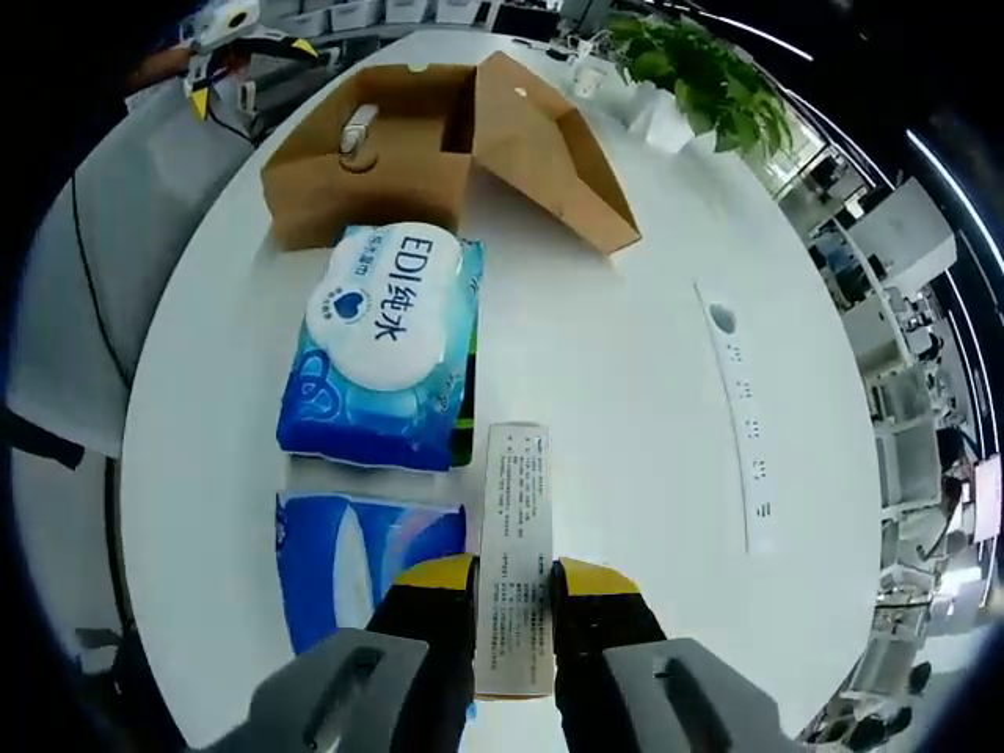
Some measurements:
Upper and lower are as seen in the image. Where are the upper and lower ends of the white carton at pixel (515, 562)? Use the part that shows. (517, 423) and (513, 697)
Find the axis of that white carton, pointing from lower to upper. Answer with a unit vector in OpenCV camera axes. (0.04, -0.70, 0.71)
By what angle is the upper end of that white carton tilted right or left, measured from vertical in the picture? 1 degree right
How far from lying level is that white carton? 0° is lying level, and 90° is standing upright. 22 degrees
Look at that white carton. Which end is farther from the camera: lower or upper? Upper
